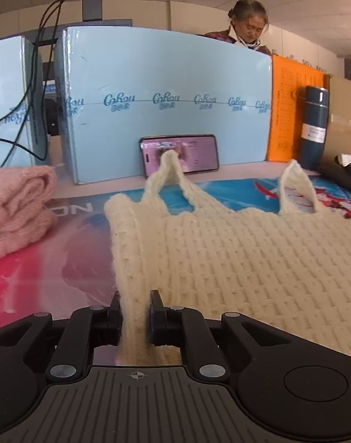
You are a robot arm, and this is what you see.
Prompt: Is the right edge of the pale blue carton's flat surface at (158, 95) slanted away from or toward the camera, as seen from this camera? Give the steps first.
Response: Normal (right, down, forward): x=0.50, y=0.42, z=-0.76
Result: away

